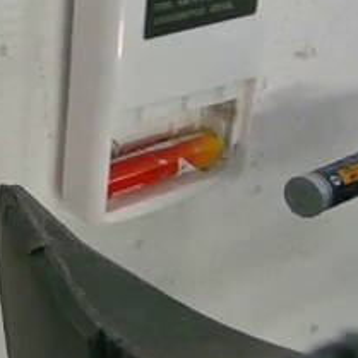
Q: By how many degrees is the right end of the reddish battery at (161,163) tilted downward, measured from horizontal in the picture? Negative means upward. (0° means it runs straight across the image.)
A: -17
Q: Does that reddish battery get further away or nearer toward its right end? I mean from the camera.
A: Further away.
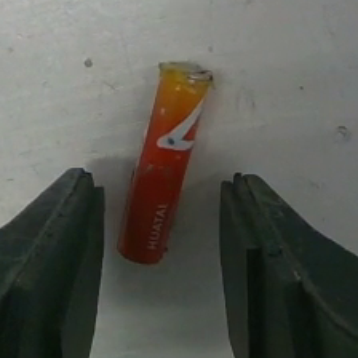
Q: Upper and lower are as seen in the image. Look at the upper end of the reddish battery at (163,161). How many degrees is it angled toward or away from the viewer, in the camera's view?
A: Toward the viewer by 19°.
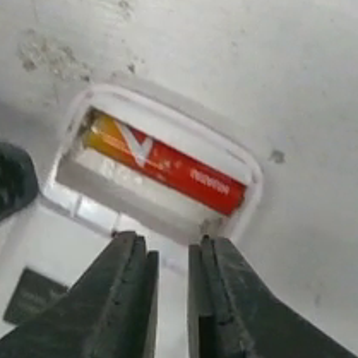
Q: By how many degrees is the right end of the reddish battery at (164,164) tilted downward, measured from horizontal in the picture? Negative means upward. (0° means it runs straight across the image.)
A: 27
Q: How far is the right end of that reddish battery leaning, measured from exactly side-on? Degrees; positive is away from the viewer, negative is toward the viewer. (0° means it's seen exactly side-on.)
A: 1
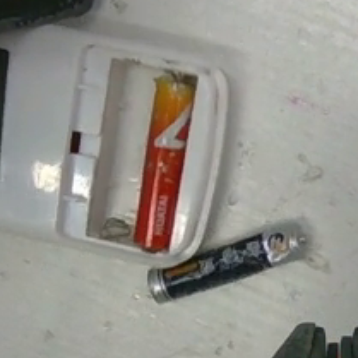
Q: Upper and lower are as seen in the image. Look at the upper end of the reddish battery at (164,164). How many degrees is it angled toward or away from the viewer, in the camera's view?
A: Toward the viewer by 3°.
